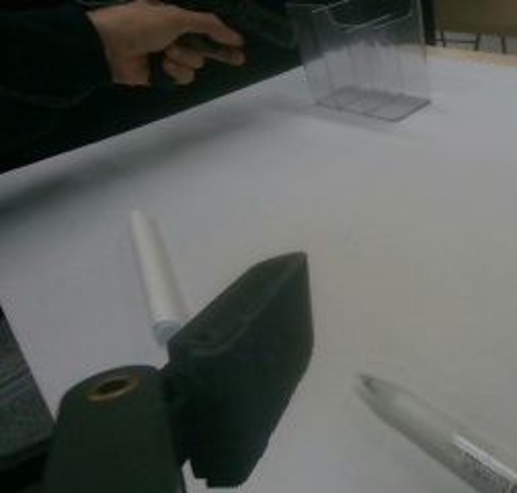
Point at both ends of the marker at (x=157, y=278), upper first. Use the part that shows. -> (x=137, y=211) and (x=177, y=344)
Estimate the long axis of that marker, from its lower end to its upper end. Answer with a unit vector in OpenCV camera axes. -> [-0.28, -0.43, 0.86]
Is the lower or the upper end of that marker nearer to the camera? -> Lower
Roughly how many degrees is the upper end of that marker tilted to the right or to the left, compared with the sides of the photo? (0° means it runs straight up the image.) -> 17° left
